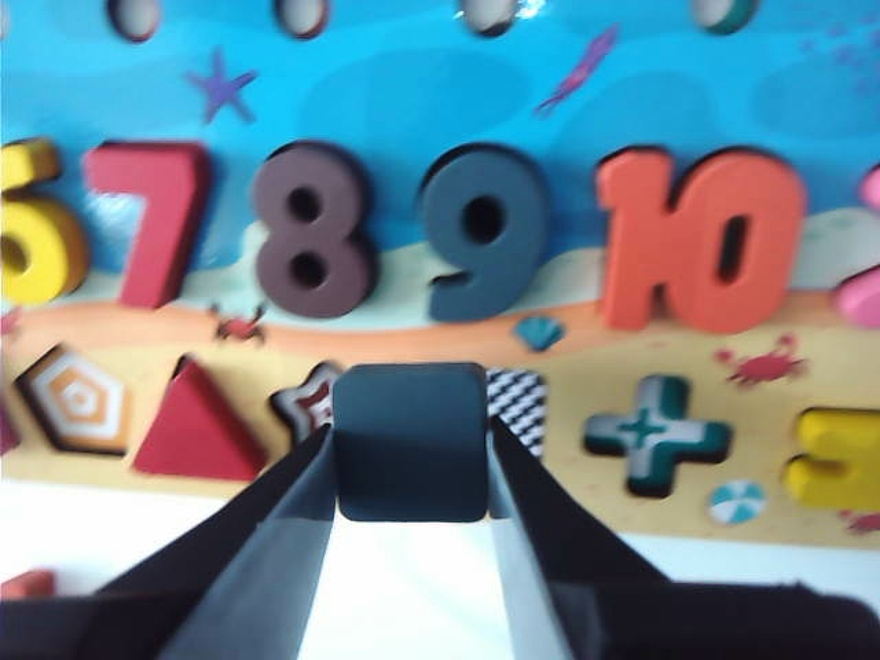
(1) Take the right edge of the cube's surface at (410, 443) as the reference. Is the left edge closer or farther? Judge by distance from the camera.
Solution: farther
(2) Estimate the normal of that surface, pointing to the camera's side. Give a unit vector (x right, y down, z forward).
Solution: (-0.11, 0.05, -0.99)
